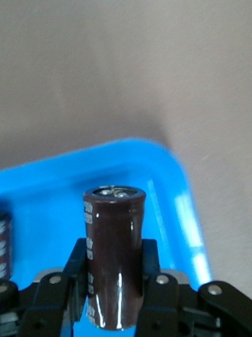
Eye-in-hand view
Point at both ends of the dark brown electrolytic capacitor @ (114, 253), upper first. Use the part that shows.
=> (114, 186) and (114, 329)
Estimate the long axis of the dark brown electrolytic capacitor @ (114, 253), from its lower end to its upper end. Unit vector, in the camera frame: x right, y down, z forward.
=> [0.00, -0.99, -0.10]
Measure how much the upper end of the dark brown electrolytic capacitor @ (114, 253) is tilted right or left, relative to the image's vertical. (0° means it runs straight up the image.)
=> 0 degrees.
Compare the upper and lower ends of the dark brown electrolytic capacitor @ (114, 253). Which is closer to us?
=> Upper.
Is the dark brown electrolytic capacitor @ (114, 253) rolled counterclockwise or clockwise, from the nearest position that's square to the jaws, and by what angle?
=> 1 degree clockwise.
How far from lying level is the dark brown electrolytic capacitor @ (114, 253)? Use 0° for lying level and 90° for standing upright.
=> 6 degrees.
